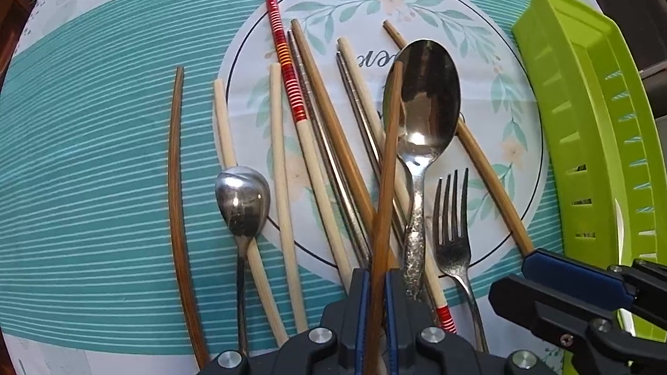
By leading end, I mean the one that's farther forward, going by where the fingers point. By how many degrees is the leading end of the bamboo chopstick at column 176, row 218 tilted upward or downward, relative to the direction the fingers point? up by 69 degrees
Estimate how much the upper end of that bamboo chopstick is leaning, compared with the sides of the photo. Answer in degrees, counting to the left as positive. 5
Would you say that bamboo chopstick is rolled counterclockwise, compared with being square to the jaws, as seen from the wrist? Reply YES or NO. YES
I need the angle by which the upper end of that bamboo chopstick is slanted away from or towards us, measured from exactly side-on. away by 8 degrees
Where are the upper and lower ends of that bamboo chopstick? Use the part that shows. column 181, row 66 and column 206, row 367
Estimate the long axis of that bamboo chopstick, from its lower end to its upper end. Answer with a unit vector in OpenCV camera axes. (-0.13, -0.98, 0.15)
